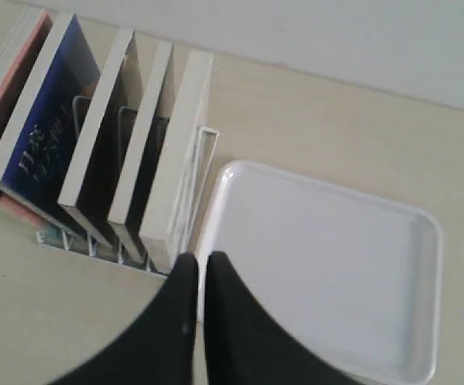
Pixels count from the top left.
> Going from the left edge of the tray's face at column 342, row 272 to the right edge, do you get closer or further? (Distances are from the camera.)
further
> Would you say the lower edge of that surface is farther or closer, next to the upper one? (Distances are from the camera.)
closer
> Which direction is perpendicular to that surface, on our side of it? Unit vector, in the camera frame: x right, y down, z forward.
(0.08, -0.33, -0.94)
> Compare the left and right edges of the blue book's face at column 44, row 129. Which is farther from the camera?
right
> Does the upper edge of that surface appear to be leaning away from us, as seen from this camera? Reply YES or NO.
NO
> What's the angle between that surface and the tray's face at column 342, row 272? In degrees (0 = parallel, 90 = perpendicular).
86 degrees
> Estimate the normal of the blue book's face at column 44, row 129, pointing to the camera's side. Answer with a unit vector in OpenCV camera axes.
(0.98, 0.17, -0.05)
